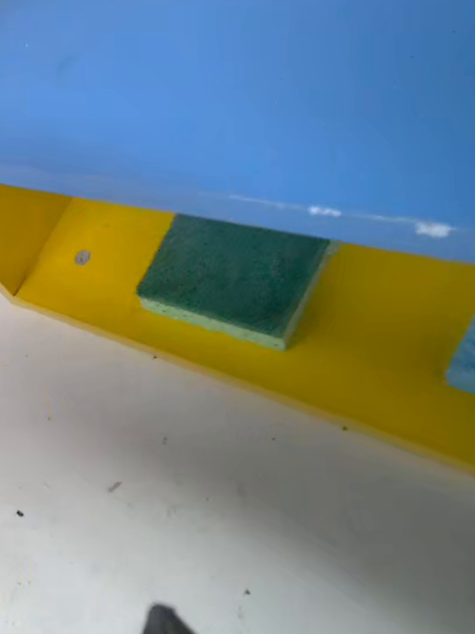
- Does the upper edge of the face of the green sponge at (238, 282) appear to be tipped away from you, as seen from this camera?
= Yep
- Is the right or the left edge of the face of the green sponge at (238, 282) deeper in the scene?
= Left
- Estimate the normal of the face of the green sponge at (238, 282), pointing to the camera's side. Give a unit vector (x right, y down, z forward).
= [-0.21, -0.47, -0.86]
